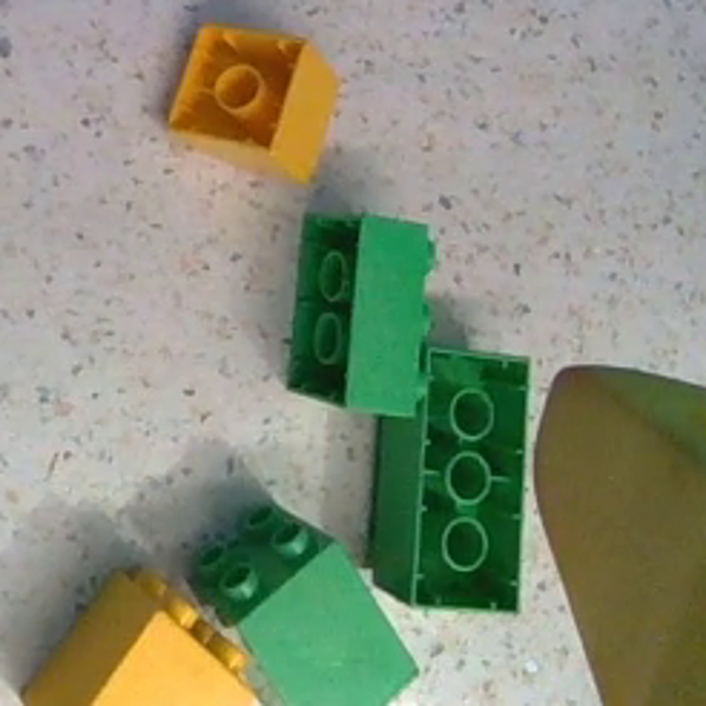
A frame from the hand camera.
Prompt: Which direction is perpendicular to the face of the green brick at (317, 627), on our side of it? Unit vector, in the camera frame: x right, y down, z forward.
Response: [0.49, 0.09, -0.87]

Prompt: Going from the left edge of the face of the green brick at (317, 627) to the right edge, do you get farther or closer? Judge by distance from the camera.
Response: Farther.

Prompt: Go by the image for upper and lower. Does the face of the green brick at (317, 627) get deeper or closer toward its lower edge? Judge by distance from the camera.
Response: Deeper.

